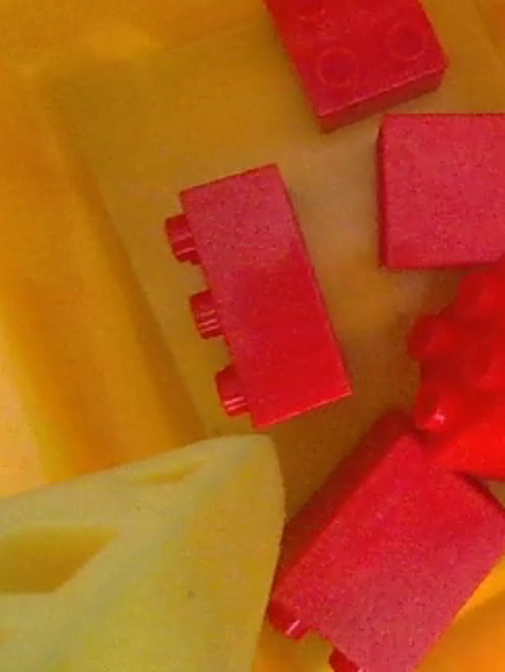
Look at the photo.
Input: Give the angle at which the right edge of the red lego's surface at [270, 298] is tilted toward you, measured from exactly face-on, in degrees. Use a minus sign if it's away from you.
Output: 6
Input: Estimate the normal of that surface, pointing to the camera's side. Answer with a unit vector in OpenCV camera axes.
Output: [-0.13, 0.07, -0.99]
